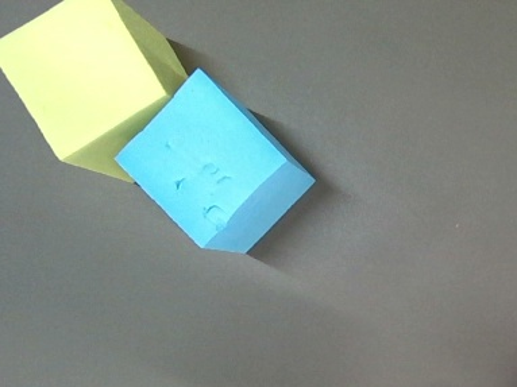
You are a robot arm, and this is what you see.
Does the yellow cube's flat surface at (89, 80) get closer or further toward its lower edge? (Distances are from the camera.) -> closer
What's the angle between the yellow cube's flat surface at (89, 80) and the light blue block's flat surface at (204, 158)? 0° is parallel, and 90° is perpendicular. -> 2°
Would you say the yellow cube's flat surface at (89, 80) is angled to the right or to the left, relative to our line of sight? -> left
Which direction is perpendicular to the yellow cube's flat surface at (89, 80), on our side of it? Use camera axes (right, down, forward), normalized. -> [-0.34, -0.15, -0.93]
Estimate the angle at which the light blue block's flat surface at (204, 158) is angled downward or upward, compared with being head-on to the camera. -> 11° up
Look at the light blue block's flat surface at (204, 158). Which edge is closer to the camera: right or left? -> right
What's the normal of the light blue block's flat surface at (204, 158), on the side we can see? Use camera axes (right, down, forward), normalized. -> [-0.35, -0.12, -0.93]
